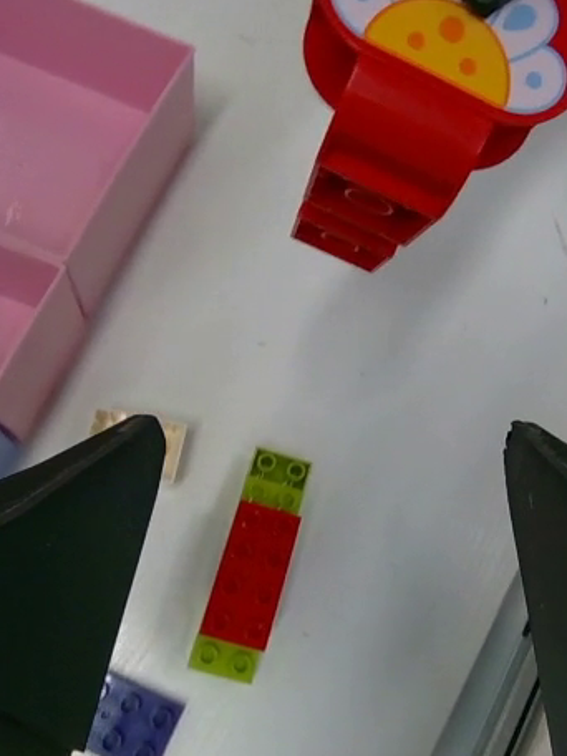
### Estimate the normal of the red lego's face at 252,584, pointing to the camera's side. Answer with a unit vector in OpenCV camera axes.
(0.10, -0.33, -0.94)

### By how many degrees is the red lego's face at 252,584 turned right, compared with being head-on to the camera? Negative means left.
3

